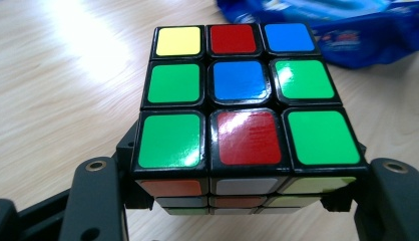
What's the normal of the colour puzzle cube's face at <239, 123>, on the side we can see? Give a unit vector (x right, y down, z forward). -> (-0.02, -0.50, -0.87)
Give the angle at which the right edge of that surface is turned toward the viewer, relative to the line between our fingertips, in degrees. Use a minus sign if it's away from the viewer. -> 2
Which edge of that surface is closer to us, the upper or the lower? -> The lower edge
